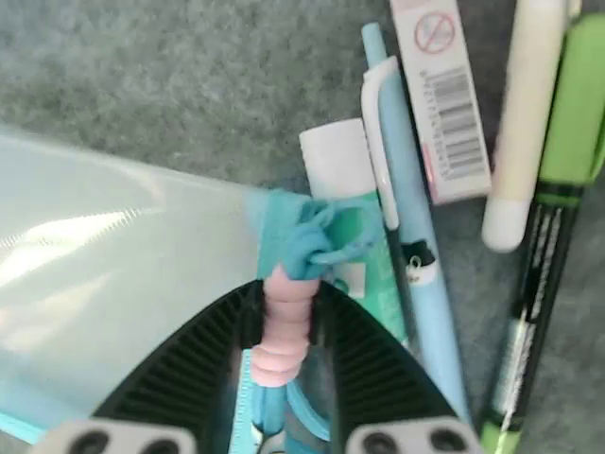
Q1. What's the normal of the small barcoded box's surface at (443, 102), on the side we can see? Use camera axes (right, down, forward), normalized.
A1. x=-0.21, y=0.11, z=-0.97

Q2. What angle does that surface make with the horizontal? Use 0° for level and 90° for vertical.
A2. 7°

